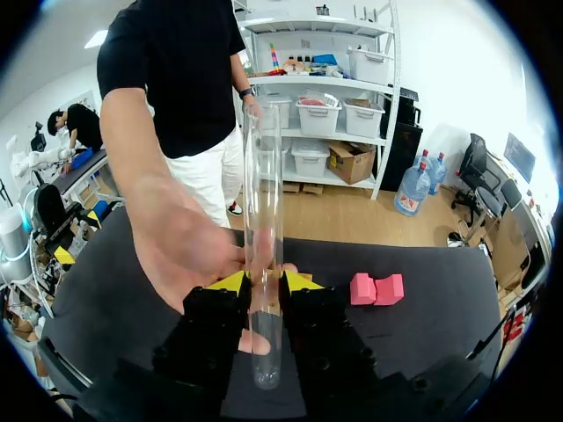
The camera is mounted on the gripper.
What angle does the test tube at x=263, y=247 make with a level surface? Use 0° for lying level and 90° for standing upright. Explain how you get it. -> Ends: lower x=267, y=389; upper x=263, y=101
Axis, upper to lower (right, down, forward): (0.01, 1.00, -0.01)
Up: (-0.02, -0.73, -0.69)
Result: 46 deg
